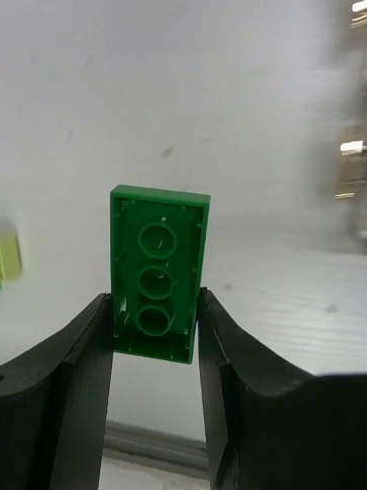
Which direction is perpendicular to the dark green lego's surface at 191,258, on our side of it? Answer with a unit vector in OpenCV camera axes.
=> (-0.16, 0.38, -0.91)
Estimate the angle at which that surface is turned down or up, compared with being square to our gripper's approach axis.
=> up by 27 degrees
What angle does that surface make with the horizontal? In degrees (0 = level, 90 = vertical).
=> 11 degrees
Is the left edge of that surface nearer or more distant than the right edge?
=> more distant
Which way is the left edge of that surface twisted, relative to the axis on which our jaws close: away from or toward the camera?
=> away
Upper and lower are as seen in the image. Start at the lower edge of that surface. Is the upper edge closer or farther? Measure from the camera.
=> closer
